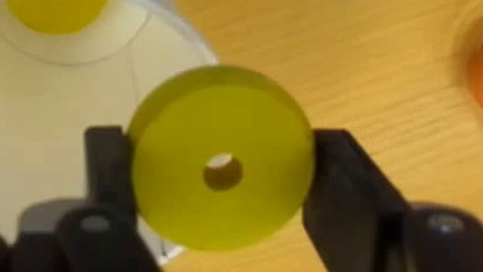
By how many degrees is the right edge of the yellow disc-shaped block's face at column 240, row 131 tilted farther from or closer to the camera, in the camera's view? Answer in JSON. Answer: {"direction": "farther", "degrees": 16}
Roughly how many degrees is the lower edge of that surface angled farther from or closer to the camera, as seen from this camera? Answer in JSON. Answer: {"direction": "farther", "degrees": 23}
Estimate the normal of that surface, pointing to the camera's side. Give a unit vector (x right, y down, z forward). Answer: (0.26, 0.38, -0.89)
